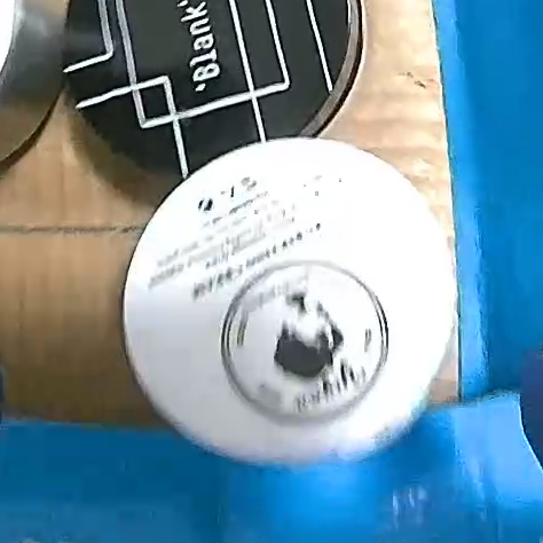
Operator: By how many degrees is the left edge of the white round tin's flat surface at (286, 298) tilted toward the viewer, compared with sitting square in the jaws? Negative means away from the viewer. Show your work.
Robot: Normal (right, down, forward): x=-0.15, y=0.08, z=-0.99
Line between the fingertips: x=1.00, y=0.00, z=0.02
Result: -10
